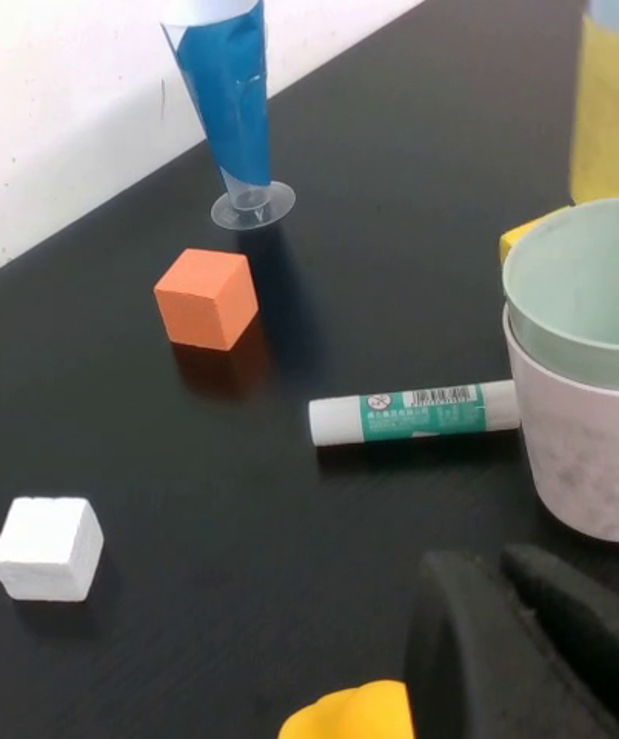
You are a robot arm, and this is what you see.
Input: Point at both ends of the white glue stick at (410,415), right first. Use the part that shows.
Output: (517,403) and (310,426)
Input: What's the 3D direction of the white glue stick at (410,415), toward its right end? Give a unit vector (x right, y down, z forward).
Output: (0.98, -0.13, -0.15)
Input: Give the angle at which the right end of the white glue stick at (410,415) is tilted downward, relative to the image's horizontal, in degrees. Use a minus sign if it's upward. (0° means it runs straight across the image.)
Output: -6
